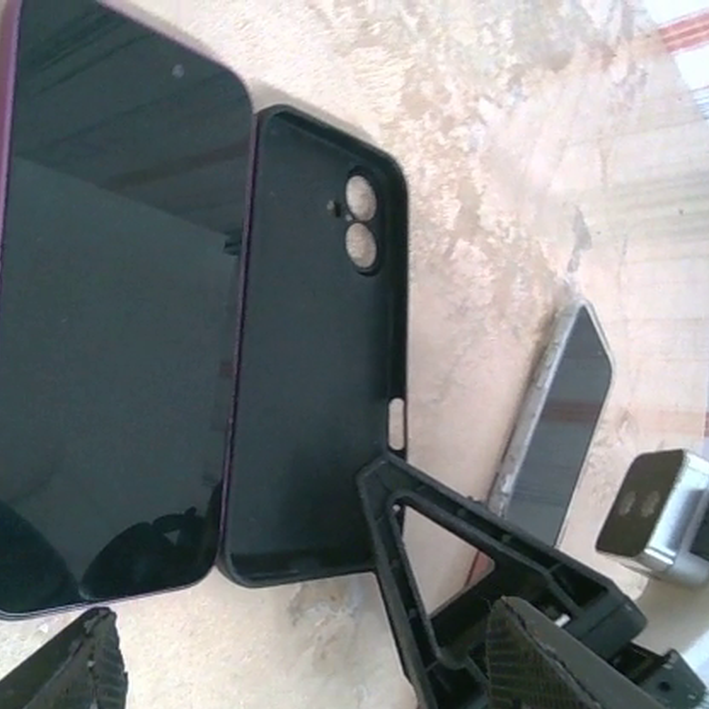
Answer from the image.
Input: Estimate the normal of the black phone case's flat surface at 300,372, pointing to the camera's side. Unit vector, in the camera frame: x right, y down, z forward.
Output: [0.79, 0.00, -0.62]
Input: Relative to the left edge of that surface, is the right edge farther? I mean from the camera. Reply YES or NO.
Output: YES
